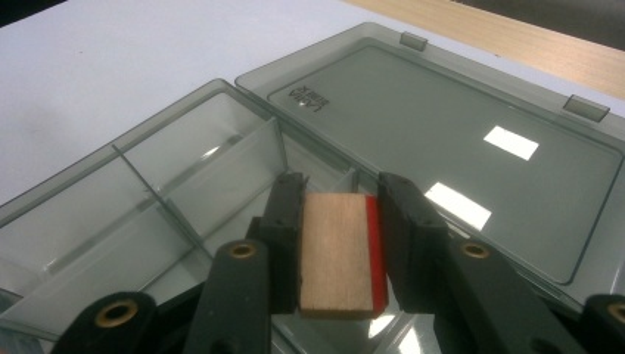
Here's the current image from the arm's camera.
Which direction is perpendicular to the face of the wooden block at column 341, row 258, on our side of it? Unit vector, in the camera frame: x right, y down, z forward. (0.07, -0.61, -0.79)
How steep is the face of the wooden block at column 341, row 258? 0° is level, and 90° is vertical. 8 degrees
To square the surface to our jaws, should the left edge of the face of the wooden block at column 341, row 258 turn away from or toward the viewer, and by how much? turn it away from the viewer by 4 degrees
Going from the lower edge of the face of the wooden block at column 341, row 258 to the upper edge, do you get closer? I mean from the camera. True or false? false
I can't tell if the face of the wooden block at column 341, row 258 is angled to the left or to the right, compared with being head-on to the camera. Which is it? to the right
